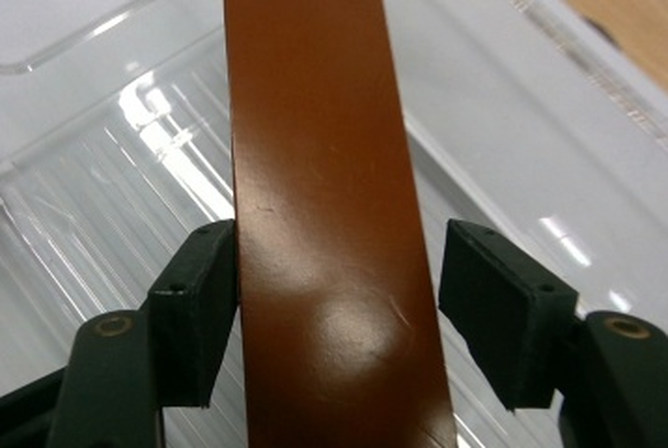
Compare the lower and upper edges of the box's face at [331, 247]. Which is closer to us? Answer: lower
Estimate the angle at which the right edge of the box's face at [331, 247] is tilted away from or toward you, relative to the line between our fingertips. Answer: away by 1°
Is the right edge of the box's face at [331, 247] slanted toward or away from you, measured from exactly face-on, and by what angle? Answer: away by 5°
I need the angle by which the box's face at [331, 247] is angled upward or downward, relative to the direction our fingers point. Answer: up by 34°
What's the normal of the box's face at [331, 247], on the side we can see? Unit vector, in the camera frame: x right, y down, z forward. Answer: x=0.10, y=-0.29, z=-0.95
